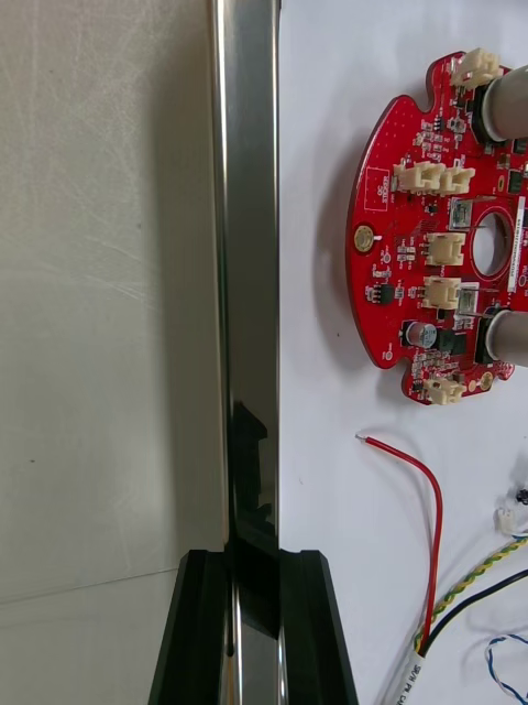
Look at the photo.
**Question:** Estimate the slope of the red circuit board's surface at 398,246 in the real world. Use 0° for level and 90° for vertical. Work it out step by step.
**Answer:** Normal (right, down, forward): x=0.37, y=0.20, z=-0.91
Up: x=0.30, y=0.22, z=-0.93
Result: 4°.

